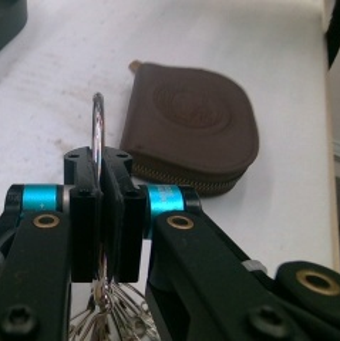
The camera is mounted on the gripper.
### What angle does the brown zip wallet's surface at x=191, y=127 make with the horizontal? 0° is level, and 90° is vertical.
2°.

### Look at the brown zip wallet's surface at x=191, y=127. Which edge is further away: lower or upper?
Upper.

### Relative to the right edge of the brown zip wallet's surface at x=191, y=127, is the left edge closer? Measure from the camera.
Yes.

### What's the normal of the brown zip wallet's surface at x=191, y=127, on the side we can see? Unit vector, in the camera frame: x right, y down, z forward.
(0.27, -0.60, -0.75)

